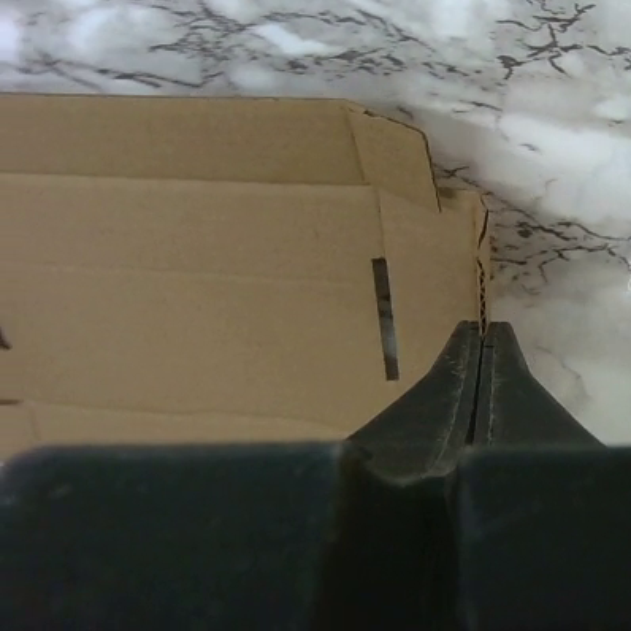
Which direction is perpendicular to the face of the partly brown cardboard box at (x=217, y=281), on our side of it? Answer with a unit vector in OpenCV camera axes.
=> [-0.36, 0.45, -0.82]
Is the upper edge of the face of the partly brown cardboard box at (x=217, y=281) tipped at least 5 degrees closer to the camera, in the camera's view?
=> Yes.
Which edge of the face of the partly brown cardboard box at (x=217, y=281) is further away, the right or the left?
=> The left edge.
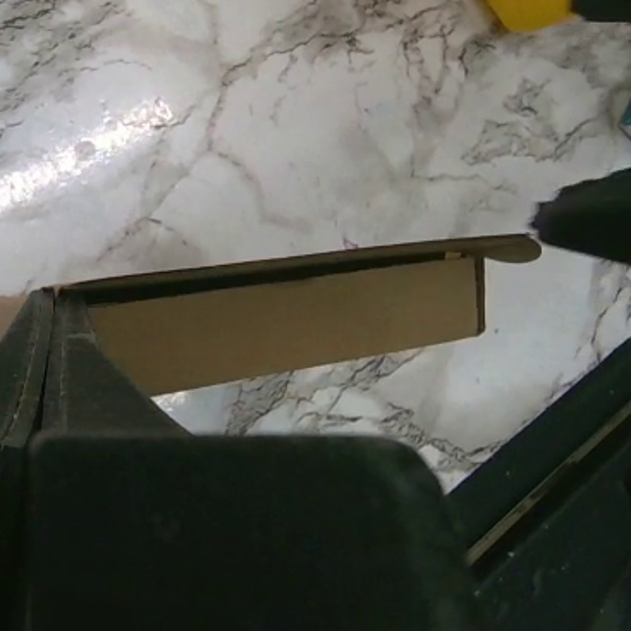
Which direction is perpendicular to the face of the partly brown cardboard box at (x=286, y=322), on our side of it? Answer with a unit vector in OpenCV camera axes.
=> [0.59, 0.10, -0.80]
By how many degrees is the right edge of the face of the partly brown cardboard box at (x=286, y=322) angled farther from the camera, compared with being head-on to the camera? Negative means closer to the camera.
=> 34
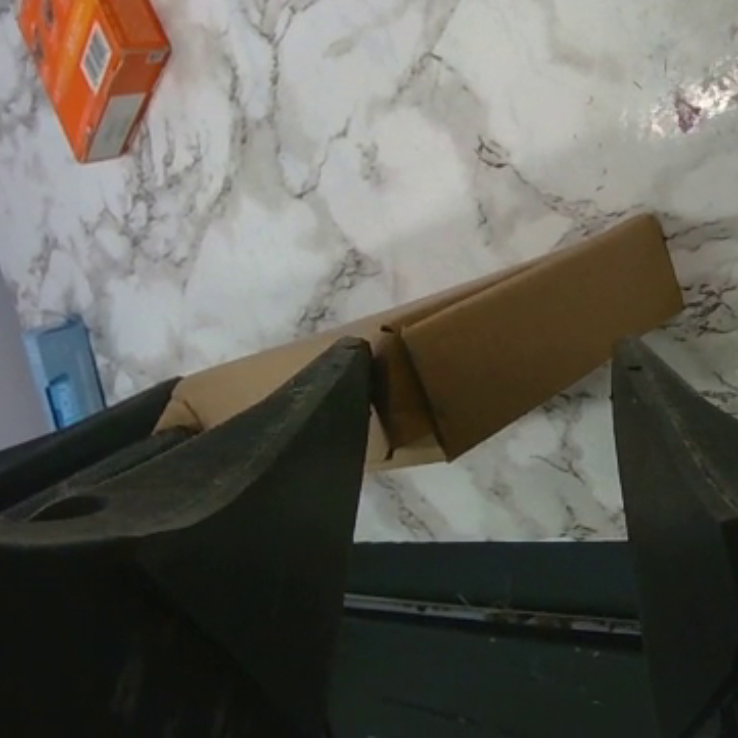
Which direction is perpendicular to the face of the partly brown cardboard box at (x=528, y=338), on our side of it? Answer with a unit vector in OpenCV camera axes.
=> [0.51, -0.02, -0.86]
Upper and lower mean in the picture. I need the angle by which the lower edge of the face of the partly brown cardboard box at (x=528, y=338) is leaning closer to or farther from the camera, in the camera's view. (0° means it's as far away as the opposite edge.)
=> Closer to the camera by 4 degrees.
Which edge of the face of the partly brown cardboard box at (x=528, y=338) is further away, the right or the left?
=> The right edge.
